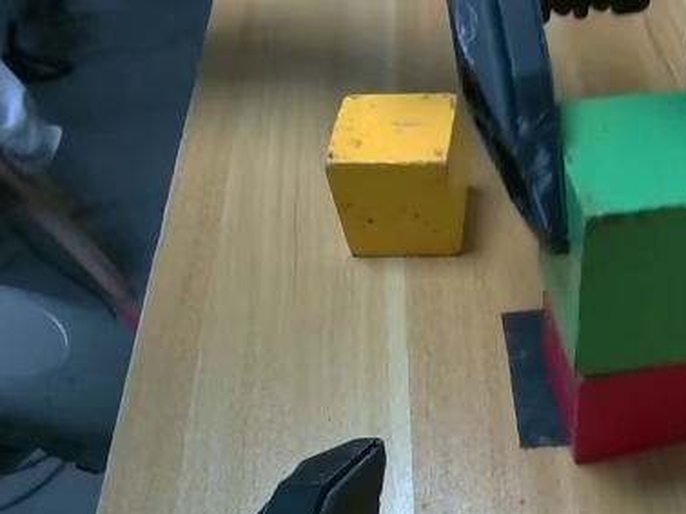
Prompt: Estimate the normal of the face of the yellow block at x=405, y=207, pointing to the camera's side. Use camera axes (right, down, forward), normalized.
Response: x=-0.15, y=0.63, z=-0.76

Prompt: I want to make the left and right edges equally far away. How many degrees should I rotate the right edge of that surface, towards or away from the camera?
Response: Turn it away from the camera by 7°.

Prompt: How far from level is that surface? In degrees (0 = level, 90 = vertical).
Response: 86°.

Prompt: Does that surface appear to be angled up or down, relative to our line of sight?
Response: Down.

